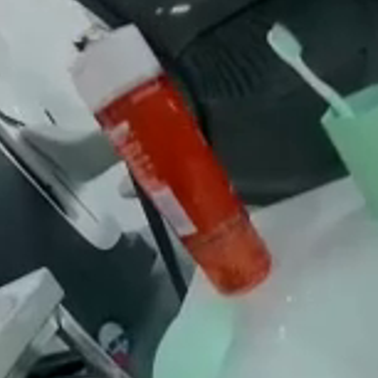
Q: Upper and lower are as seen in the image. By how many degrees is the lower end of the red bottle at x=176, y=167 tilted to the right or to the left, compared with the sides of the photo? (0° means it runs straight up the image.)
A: Right by 32 degrees.
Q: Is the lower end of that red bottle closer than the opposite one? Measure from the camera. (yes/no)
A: No.
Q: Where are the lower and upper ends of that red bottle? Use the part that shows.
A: x=253, y=287 and x=95, y=38
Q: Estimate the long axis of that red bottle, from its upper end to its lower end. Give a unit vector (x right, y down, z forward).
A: x=0.52, y=0.81, z=0.27
